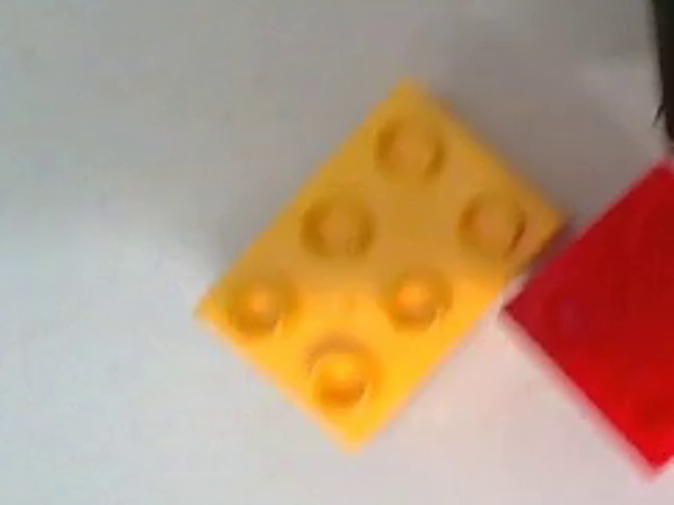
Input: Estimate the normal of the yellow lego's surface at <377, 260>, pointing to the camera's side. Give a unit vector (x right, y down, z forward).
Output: x=-0.27, y=-0.01, z=-0.96
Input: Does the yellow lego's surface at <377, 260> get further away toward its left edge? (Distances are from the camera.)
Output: yes
